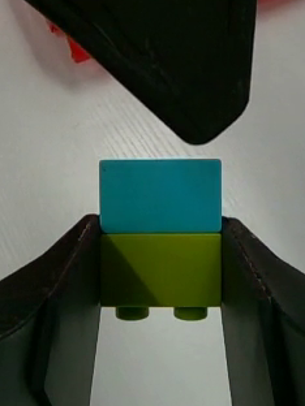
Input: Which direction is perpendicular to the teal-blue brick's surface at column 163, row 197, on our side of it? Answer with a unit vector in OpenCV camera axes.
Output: [-0.02, -0.01, -1.00]
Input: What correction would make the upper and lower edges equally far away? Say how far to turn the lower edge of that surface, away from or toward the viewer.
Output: turn it 1° away from the viewer
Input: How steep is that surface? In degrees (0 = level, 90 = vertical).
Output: 22°
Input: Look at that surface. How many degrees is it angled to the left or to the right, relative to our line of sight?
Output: 0°
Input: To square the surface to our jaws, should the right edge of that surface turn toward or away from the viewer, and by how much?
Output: turn it 1° toward the viewer
